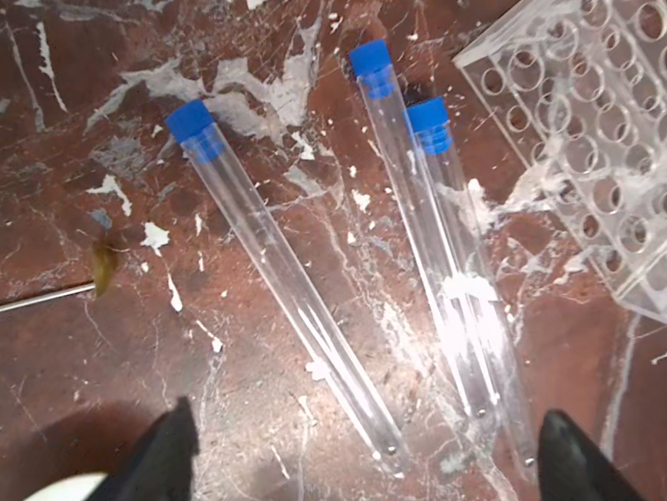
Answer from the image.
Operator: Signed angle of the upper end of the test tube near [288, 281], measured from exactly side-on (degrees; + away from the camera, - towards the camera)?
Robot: -16
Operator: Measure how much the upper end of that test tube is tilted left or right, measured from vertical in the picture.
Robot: 32° left.
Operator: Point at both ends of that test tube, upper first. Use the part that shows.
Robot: [181, 107] and [405, 471]
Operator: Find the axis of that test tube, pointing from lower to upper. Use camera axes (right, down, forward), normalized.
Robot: x=-0.53, y=-0.81, z=-0.24
